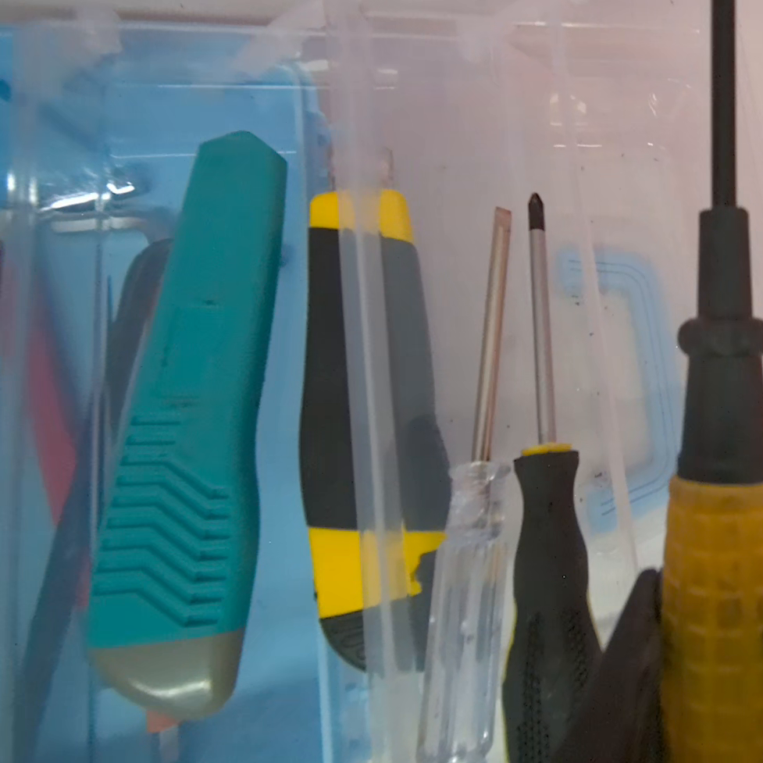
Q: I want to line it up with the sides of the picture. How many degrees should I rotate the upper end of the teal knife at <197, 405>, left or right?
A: turn it left by 10 degrees
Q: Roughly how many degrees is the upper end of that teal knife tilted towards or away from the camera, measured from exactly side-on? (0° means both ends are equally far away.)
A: away from the camera by 7 degrees
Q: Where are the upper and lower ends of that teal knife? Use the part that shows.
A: <245, 132> and <141, 735>
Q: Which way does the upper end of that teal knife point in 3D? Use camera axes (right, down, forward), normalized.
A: [0.04, -0.99, 0.15]
